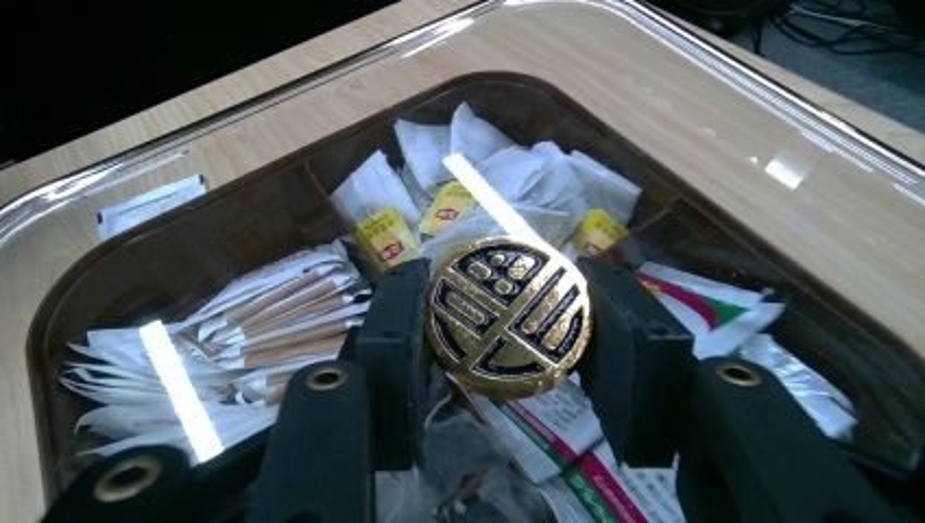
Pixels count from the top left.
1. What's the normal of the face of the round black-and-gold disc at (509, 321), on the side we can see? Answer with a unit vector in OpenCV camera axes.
(-0.07, -0.52, -0.85)
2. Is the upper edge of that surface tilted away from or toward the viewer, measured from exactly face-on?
Away.
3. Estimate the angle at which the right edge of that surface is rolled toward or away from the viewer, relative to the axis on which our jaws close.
Toward by 5°.
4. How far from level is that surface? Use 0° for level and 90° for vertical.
3°.
